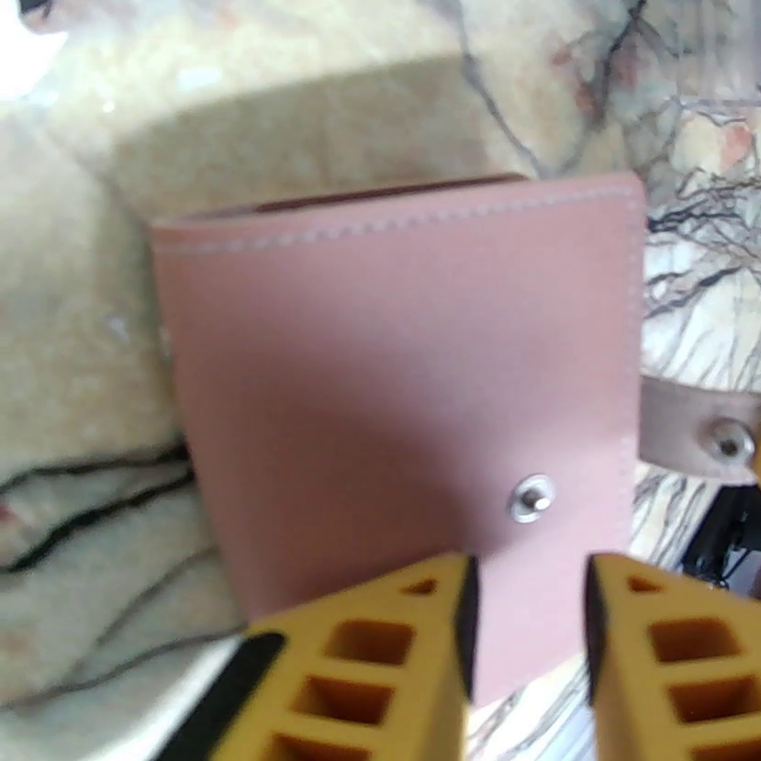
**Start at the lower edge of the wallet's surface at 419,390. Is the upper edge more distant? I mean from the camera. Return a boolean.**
False

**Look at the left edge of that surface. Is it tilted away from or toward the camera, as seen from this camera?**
Toward the camera

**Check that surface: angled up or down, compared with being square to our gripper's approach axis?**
Up

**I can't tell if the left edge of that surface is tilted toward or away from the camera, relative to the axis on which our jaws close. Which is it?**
Toward the camera

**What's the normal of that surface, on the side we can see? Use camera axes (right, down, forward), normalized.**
(0.38, 0.34, -0.86)

